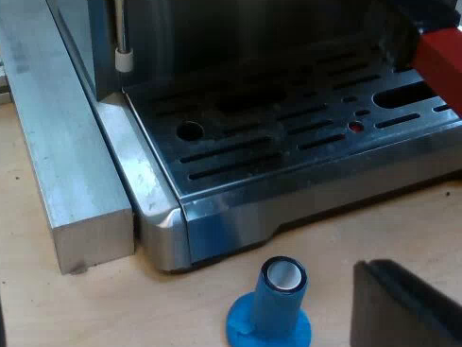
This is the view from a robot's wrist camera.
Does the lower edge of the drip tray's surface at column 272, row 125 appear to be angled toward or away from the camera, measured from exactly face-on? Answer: Toward the camera
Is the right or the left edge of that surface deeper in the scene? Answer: The right edge
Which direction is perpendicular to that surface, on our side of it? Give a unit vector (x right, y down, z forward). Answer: [0.11, -0.67, -0.74]
